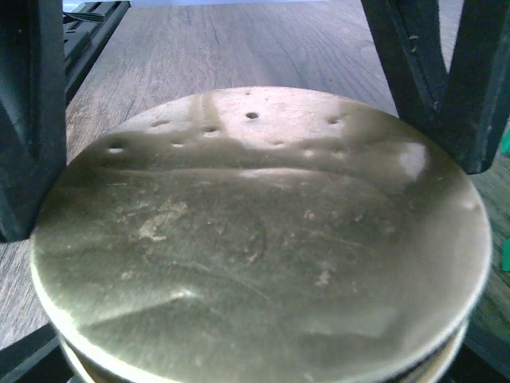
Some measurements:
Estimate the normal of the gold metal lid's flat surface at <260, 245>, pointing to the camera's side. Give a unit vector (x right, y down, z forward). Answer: (-0.03, -0.73, -0.69)
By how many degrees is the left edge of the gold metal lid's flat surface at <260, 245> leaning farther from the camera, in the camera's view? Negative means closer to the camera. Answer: 1
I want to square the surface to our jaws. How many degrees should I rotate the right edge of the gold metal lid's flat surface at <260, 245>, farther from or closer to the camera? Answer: Turn it 1° farther from the camera
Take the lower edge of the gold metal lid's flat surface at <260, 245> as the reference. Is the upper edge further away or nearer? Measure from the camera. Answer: Further away
